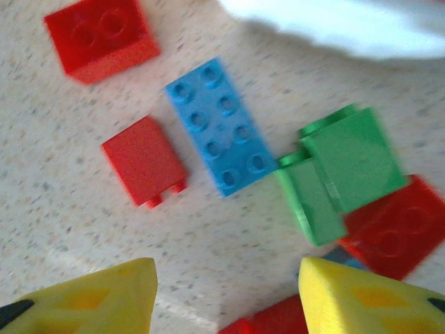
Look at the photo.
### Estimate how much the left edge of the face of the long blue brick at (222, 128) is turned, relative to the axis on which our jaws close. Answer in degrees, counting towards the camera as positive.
-2

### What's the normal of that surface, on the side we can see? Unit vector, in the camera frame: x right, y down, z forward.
(-0.05, 0.00, -1.00)

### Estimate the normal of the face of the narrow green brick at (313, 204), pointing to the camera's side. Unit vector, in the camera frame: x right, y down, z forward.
(-0.07, 0.03, -1.00)

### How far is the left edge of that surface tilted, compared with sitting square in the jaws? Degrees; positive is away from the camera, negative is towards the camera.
3

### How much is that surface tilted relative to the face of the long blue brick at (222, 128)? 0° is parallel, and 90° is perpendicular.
2°

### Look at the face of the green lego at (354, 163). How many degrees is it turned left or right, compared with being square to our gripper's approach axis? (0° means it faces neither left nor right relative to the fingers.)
Left by 2°

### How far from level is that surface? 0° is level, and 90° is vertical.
2°

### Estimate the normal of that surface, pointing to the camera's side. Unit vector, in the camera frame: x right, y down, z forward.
(-0.05, 0.01, -1.00)

